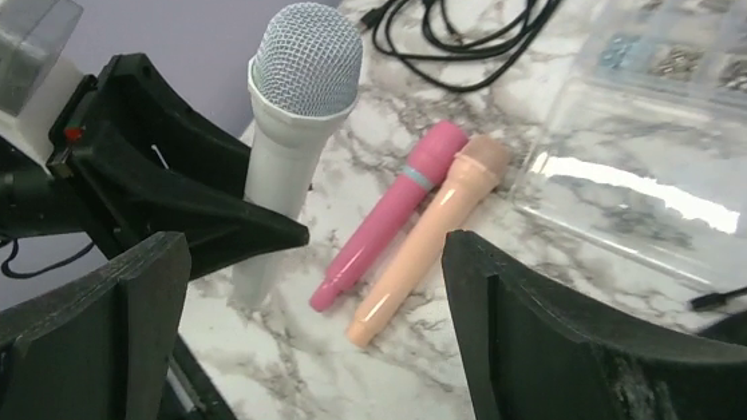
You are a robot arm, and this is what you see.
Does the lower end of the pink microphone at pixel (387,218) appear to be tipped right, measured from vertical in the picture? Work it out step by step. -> Ends: lower (315,310); upper (457,126)
Result: No.
